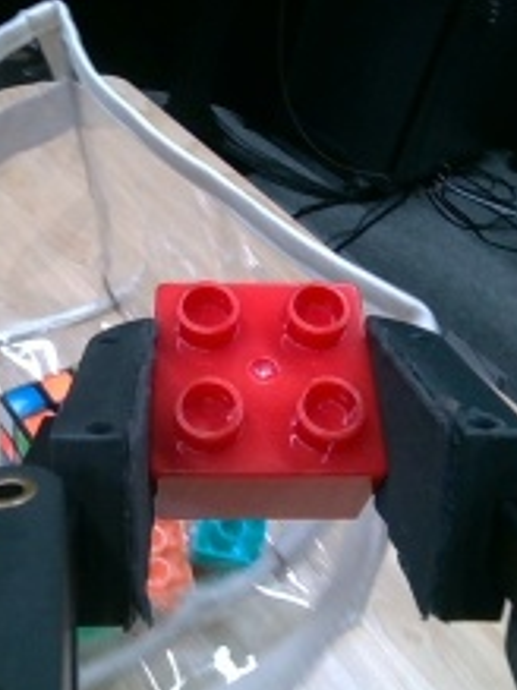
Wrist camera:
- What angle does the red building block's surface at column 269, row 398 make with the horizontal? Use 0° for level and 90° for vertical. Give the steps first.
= Normal (right, down, forward): (0.06, -0.57, -0.82)
Up: (0.22, -0.68, -0.70)
Result: 13 degrees
